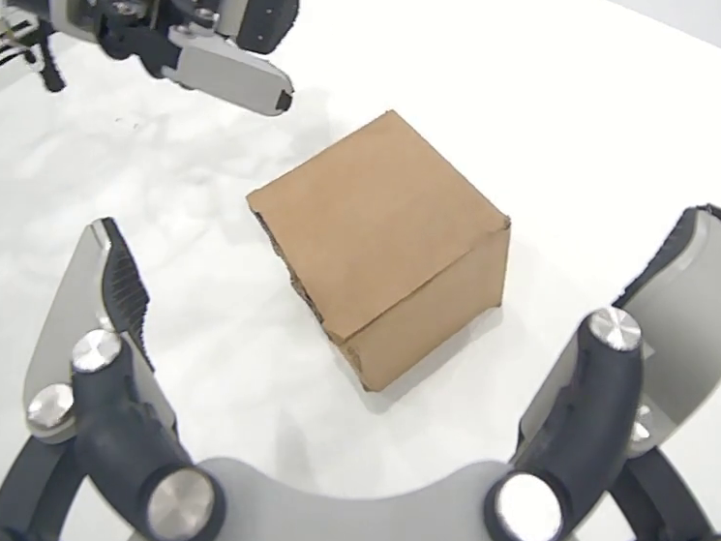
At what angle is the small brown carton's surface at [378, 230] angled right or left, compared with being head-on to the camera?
8 degrees left.
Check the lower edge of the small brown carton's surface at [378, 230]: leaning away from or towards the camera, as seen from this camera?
Towards.
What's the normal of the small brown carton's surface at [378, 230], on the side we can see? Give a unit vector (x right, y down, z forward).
[-0.15, -0.41, -0.90]
